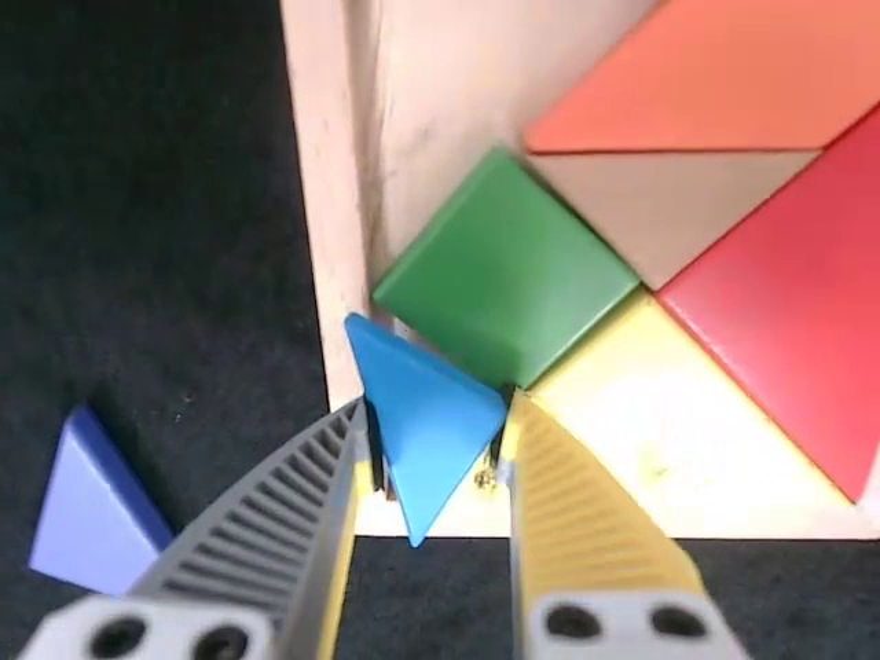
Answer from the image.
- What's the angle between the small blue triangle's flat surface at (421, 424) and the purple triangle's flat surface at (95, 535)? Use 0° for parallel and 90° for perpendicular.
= 4°
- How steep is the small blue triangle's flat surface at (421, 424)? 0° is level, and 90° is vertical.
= 3°
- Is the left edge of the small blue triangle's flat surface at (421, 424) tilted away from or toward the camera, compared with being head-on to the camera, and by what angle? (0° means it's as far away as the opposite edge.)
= Away by 6°
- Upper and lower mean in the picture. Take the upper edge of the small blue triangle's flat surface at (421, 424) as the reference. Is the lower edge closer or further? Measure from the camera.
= Further
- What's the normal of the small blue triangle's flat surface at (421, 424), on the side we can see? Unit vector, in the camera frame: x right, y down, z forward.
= [-0.07, 0.38, -0.92]
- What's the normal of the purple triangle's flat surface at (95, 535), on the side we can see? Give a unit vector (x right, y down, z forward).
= [-0.02, 0.43, -0.90]
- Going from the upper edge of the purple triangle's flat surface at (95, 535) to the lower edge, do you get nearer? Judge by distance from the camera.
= No
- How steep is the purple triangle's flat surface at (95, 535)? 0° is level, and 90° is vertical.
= 3°
